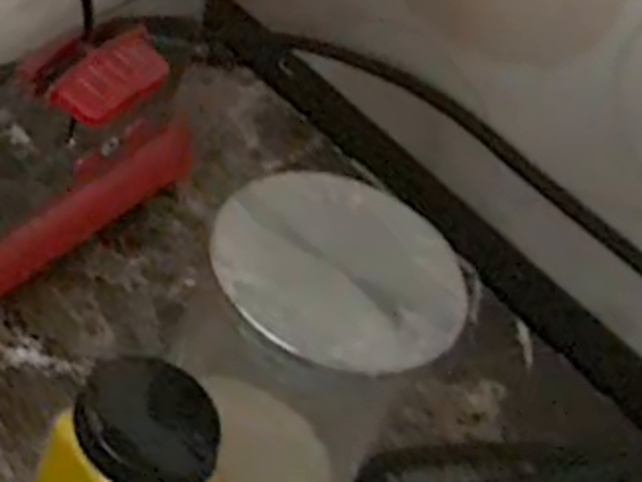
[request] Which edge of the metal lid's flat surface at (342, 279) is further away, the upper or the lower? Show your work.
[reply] Normal (right, down, forward): [0.25, -0.56, -0.79]
Result: The upper edge.
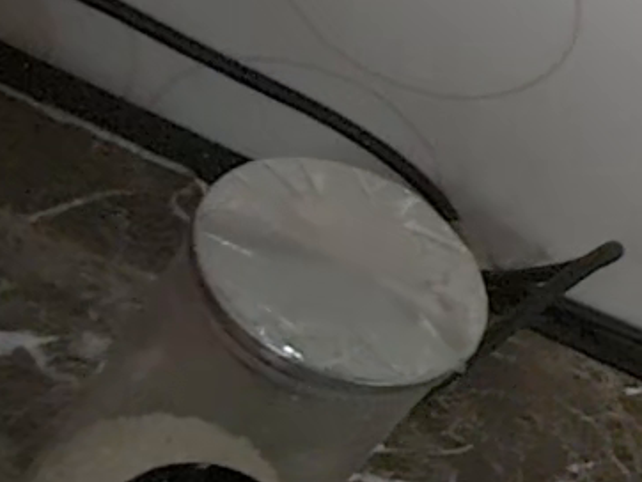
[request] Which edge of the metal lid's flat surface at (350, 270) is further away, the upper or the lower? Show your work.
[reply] Normal (right, down, forward): [0.39, -0.56, -0.73]
Result: The upper edge.
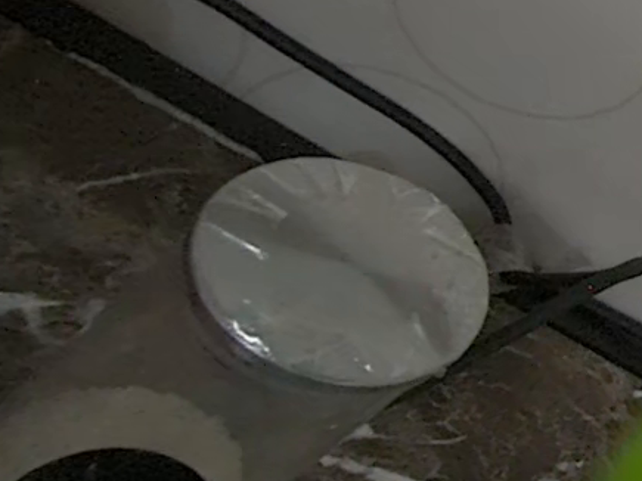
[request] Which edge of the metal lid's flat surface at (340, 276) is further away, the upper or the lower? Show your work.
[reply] Normal (right, down, forward): [0.43, -0.48, -0.76]
Result: The upper edge.
